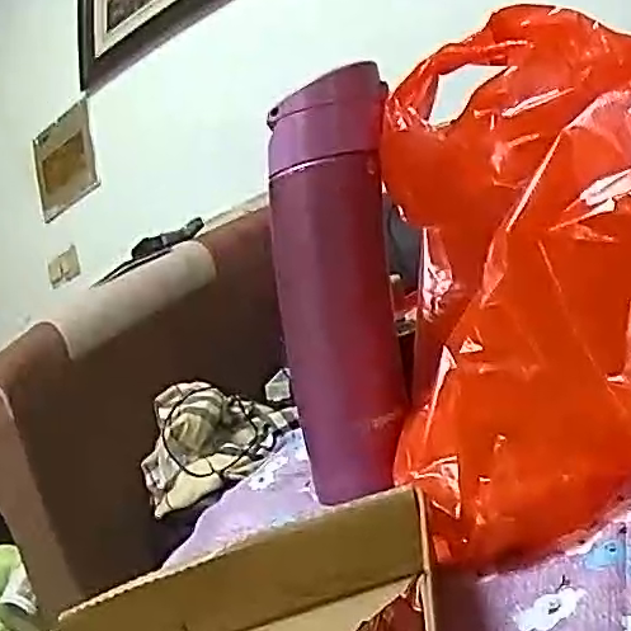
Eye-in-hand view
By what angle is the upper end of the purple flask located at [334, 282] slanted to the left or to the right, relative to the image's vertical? 4 degrees left
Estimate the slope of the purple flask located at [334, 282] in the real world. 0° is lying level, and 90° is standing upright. 78 degrees
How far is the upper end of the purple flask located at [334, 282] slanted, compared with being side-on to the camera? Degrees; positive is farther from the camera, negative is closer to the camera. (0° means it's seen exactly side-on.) 0
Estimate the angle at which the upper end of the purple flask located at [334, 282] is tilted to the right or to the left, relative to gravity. 11 degrees right
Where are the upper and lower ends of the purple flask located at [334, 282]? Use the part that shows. [333, 66] and [364, 497]
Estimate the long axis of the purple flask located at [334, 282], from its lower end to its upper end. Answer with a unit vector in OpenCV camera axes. [-0.16, -0.99, -0.04]
